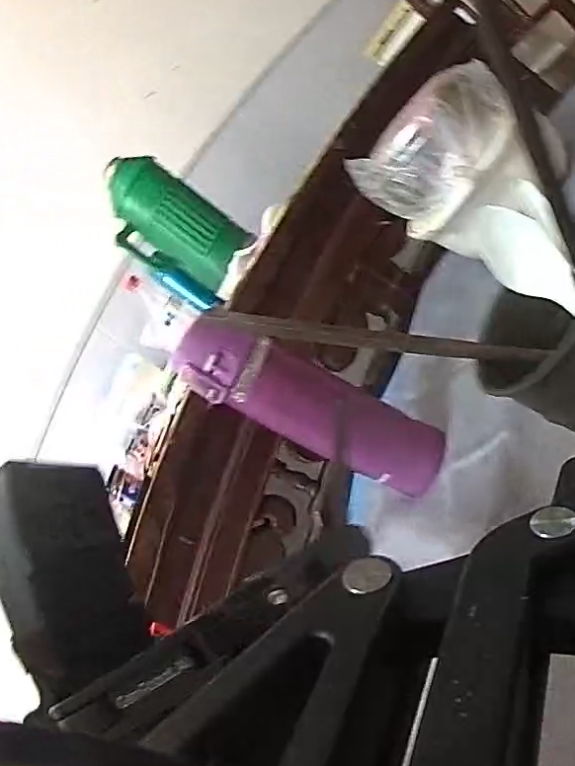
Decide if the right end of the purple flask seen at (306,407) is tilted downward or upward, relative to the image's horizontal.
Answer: downward
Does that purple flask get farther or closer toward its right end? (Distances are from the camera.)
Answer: farther
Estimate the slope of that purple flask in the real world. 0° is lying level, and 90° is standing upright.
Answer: 89°
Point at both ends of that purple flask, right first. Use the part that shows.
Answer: (438,469) and (181,334)
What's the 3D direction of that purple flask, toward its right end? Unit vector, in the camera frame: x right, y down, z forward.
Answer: [0.89, 0.44, 0.14]
